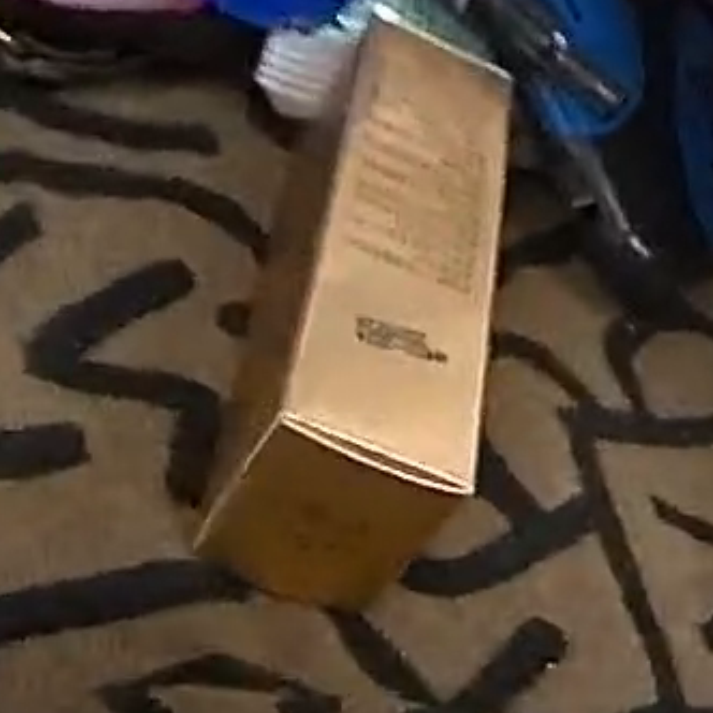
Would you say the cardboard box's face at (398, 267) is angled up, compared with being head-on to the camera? yes
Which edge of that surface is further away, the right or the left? the right edge
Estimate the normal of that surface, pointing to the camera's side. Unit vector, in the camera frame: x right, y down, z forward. [0.41, -0.59, -0.70]
